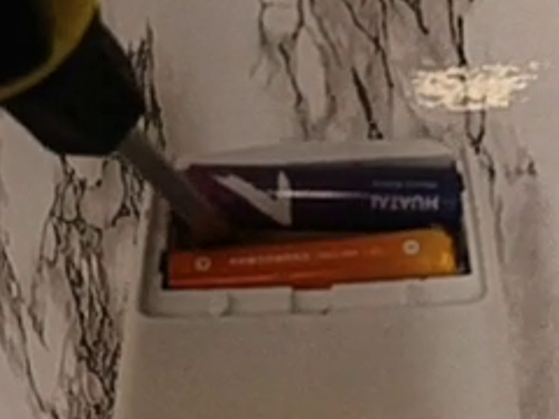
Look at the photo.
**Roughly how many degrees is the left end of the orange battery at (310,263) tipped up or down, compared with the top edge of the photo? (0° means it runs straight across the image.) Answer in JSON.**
{"direction": "down", "degrees": 5}

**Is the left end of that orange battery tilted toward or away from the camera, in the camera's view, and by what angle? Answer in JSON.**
{"direction": "away", "degrees": 4}

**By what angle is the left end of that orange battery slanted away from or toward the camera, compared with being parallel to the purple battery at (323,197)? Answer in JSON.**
{"direction": "away", "degrees": 2}

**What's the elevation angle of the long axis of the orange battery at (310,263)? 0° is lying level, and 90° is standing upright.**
29°

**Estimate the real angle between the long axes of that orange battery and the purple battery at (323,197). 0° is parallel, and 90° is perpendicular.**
6°

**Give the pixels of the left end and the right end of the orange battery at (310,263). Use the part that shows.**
(165,274) and (454,248)

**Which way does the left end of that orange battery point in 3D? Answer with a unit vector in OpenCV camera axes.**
x=-0.99, y=0.09, z=0.10

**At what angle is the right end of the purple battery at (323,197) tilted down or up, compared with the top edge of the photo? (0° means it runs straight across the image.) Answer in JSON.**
{"direction": "none", "degrees": 0}

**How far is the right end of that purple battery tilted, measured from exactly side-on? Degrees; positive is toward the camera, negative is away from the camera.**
2

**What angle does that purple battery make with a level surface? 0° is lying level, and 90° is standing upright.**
30°

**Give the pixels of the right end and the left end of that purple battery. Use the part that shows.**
(462,196) and (185,196)

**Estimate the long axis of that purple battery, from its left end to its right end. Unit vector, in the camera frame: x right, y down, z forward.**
x=1.00, y=0.01, z=-0.08

